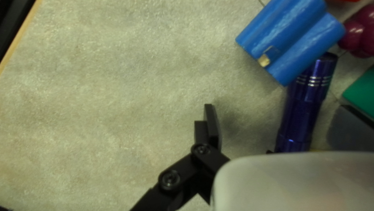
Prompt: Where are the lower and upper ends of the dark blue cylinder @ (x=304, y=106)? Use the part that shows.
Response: (x=285, y=156) and (x=325, y=52)

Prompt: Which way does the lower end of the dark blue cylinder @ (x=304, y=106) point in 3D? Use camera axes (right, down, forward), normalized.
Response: (-0.02, 0.85, 0.53)

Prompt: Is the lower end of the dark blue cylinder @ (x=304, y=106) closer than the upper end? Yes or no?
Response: No.

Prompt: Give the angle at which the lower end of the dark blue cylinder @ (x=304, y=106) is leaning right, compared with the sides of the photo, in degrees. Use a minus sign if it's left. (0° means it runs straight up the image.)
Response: -21

